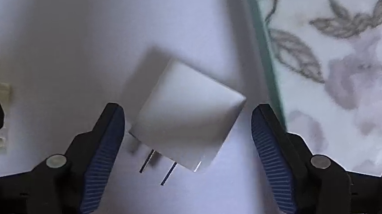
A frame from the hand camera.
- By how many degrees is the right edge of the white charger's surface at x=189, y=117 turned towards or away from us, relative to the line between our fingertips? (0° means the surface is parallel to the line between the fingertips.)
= 2 deg towards
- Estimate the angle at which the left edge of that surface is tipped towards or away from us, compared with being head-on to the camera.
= 1 deg away
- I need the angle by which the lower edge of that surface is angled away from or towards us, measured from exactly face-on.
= 5 deg towards
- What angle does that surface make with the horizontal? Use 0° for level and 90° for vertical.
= 4 deg
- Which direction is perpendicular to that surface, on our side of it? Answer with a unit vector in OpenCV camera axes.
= [-0.01, -0.12, -0.99]
